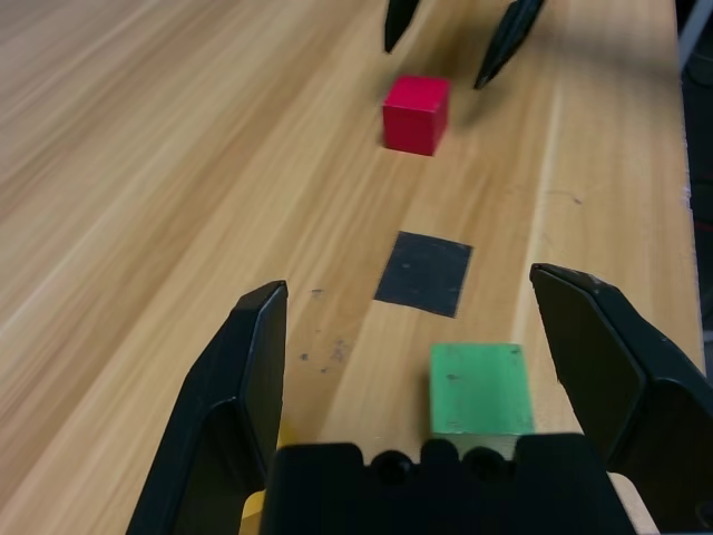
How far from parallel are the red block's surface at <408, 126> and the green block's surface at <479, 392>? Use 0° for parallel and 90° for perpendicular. 83°
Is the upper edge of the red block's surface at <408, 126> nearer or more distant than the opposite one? Nearer
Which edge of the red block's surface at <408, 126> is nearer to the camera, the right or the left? The right edge
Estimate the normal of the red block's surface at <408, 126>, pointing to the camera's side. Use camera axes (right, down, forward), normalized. (-0.41, 0.70, -0.59)
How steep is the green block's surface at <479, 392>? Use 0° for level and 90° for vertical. 0°
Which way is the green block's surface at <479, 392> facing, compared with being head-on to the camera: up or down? Up
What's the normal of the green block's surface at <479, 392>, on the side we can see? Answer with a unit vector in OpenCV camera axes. (-0.12, -0.57, -0.81)
